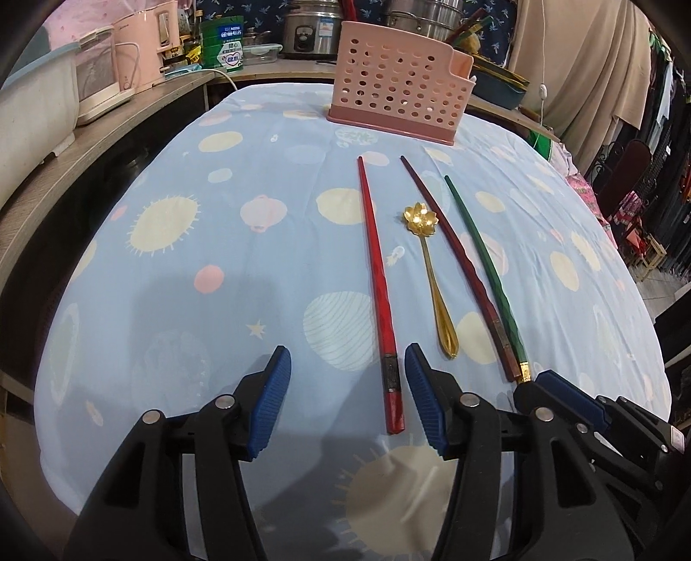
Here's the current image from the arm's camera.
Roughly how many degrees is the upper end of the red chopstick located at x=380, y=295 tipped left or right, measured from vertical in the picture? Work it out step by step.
Ends: upper x=359, y=157; lower x=396, y=434
Result: 8 degrees left
